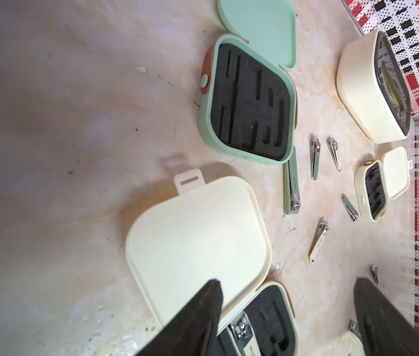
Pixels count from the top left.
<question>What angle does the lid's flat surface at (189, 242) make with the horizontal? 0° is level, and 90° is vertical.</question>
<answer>1°</answer>
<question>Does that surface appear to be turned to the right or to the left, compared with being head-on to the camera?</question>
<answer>to the right</answer>
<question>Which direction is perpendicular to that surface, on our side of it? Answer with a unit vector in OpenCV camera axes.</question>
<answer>[0.39, -0.06, -0.92]</answer>
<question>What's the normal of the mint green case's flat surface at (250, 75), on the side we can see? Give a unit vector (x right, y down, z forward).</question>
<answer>[0.46, -0.06, -0.88]</answer>
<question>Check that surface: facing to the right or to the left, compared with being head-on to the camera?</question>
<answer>to the right</answer>
